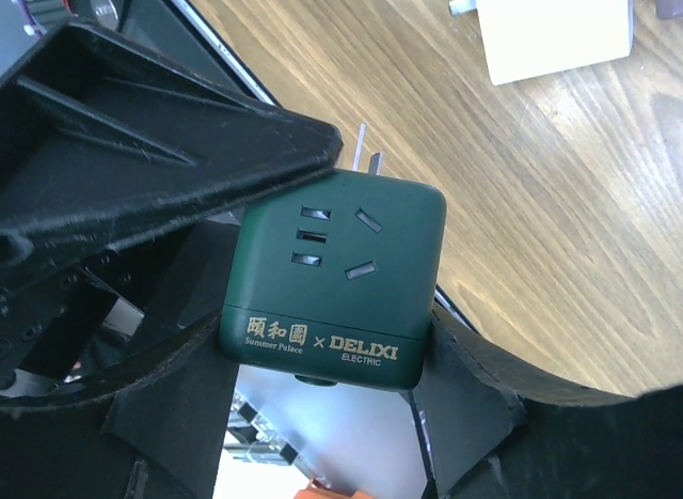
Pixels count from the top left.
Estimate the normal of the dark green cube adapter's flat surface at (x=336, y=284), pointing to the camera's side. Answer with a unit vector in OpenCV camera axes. [0.02, -0.14, -0.99]
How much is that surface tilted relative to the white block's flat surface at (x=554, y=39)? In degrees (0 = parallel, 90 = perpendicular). 58 degrees.
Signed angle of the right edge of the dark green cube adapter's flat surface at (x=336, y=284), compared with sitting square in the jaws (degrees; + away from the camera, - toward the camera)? 2
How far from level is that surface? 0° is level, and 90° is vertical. 57 degrees.
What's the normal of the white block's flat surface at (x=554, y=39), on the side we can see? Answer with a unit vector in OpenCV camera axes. [-0.49, 0.59, -0.64]
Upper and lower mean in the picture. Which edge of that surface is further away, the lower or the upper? Lower.
